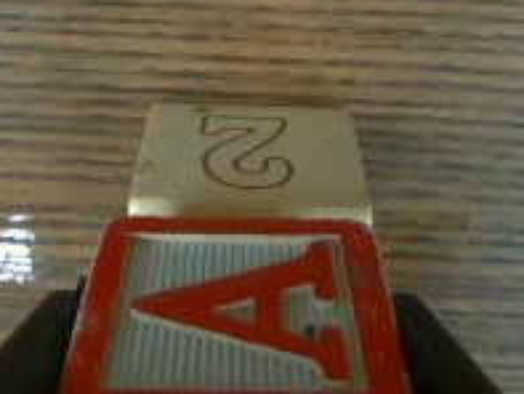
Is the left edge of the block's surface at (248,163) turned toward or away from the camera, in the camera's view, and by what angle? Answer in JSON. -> {"direction": "toward", "degrees": 5}
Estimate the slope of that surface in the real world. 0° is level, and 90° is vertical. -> 86°
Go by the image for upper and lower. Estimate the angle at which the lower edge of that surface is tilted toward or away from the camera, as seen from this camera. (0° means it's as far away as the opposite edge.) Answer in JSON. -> {"direction": "toward", "degrees": 66}
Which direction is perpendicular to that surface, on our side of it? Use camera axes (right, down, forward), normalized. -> (0.04, -0.90, -0.44)
